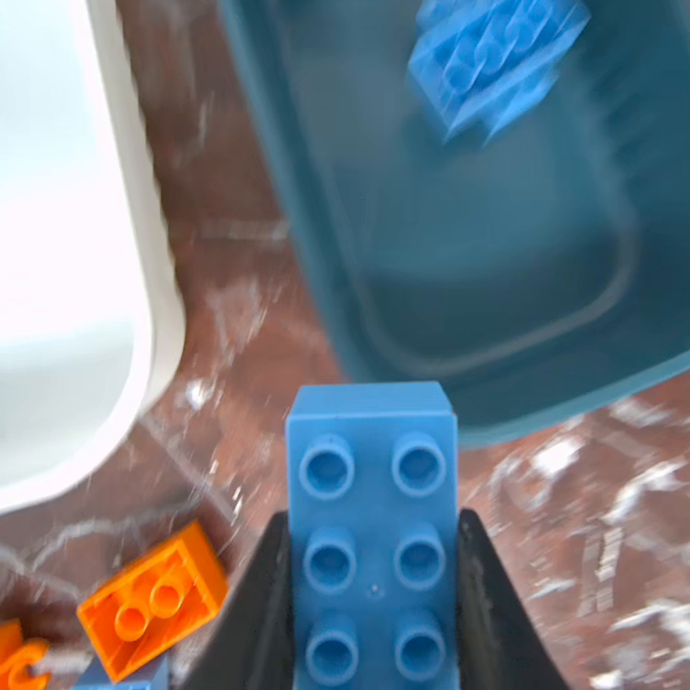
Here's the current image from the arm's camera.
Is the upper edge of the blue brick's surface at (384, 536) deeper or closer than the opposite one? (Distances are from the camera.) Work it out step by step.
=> Normal (right, down, forward): (-0.03, 0.11, -0.99)
Result: Closer.
